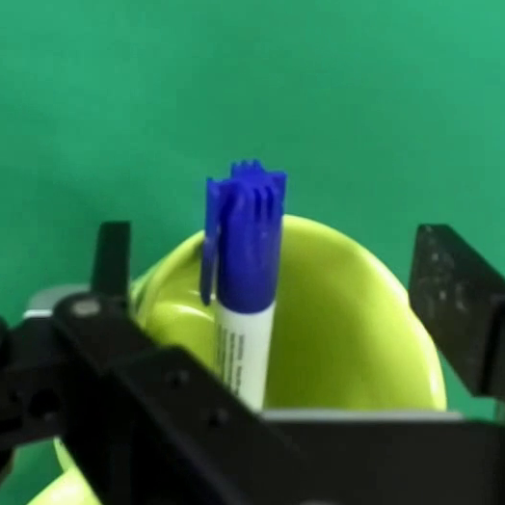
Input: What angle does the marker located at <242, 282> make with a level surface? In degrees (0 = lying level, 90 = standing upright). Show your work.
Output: Ends: upper <242, 161>; lower <242, 409>
Axis, lower to upper (right, down, forward): x=0.01, y=-0.80, z=-0.60
Up: x=0.44, y=-0.26, z=-0.86
Result: 47 deg.
